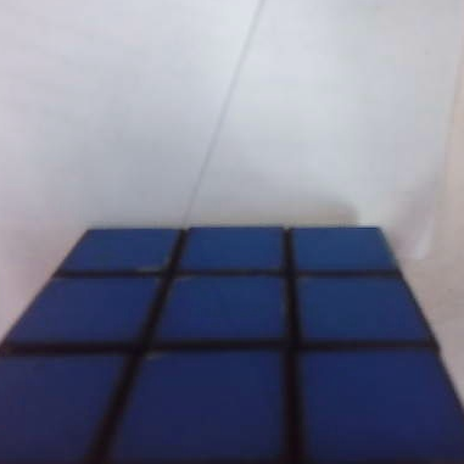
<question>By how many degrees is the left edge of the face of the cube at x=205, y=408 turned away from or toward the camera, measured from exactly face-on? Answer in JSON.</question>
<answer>{"direction": "away", "degrees": 3}</answer>
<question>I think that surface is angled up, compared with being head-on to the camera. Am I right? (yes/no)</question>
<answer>yes</answer>
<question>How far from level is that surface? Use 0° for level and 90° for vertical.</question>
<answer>87 degrees</answer>
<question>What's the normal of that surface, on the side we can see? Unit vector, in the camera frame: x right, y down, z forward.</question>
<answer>(0.00, -0.88, -0.47)</answer>
